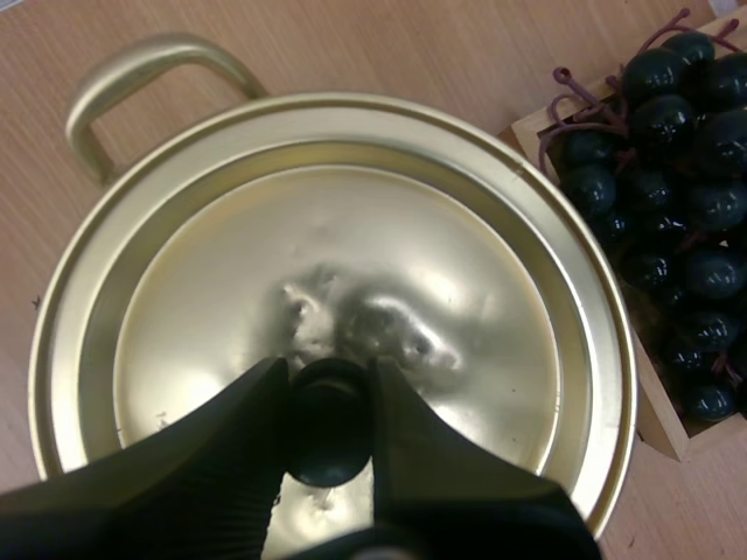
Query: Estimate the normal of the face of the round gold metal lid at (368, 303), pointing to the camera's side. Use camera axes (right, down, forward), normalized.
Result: x=0.02, y=0.03, z=-1.00
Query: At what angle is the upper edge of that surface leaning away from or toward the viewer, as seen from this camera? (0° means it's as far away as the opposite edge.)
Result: 5° toward the viewer
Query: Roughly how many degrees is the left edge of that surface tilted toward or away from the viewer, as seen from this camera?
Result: 0°
